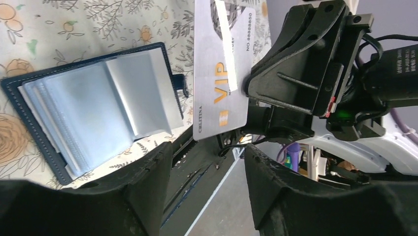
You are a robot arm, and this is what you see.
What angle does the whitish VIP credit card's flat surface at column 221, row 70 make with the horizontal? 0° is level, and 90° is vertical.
16°
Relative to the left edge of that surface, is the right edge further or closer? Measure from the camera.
further
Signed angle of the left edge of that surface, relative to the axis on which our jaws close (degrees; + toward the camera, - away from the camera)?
41
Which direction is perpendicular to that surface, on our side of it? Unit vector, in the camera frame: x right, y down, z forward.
[0.66, 0.24, -0.71]
